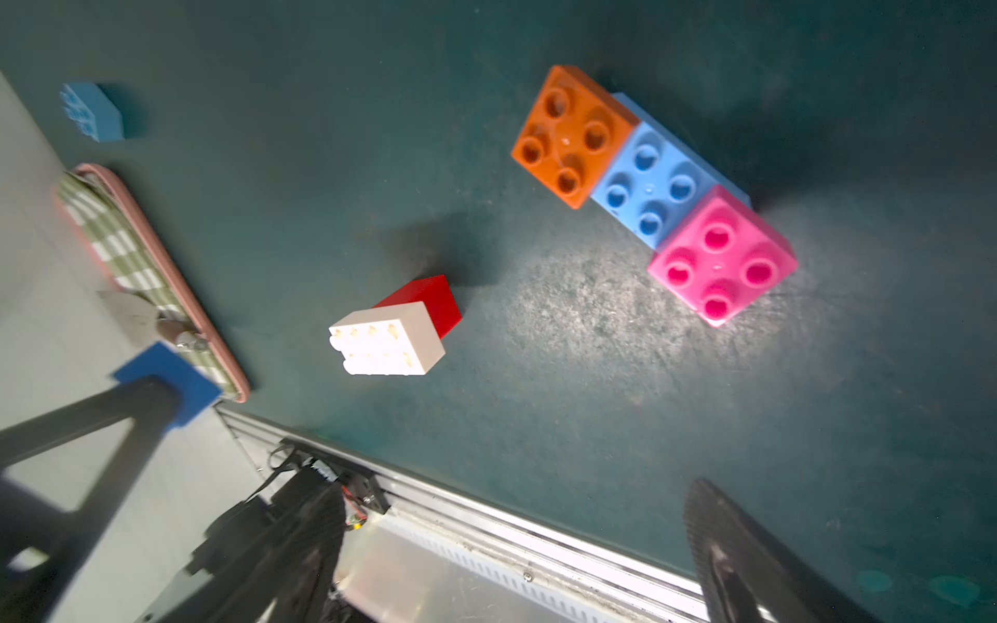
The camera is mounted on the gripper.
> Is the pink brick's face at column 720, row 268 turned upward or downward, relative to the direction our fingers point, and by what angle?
0 degrees
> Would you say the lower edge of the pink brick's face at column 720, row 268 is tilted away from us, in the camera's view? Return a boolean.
true
